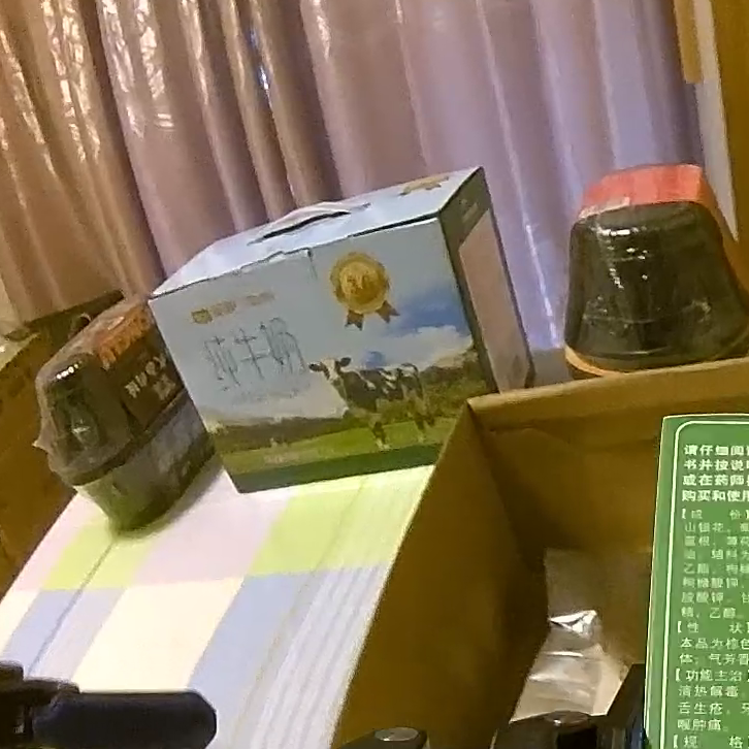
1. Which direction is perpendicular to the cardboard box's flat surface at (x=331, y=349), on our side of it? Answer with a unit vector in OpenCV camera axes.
x=-0.33, y=0.49, z=-0.81
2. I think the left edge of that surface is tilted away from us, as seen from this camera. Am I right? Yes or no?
Yes.
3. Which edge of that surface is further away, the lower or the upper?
Lower.
